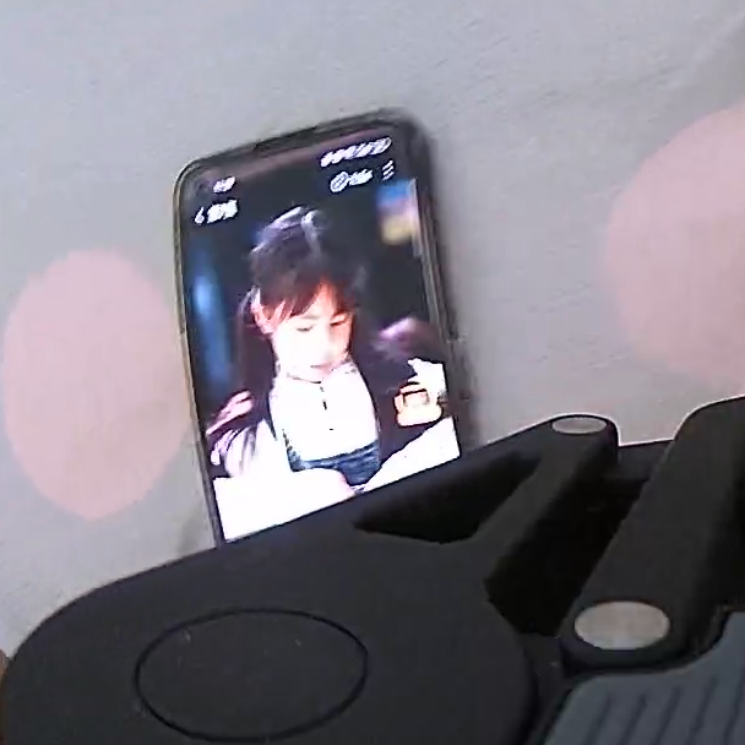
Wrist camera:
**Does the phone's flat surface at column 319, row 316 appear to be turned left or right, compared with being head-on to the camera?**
left

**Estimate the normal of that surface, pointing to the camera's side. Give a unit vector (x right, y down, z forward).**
(-0.39, -0.06, -0.92)

